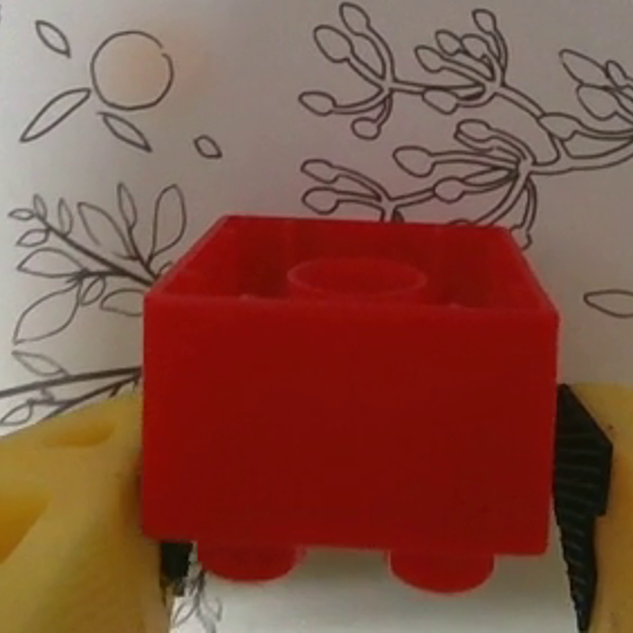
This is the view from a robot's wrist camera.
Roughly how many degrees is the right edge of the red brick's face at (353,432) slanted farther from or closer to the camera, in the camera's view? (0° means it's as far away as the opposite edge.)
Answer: 4° closer.
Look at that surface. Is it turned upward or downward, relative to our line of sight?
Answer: Down.
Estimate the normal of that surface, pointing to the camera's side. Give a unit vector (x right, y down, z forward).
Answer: x=-0.11, y=0.30, z=-0.95
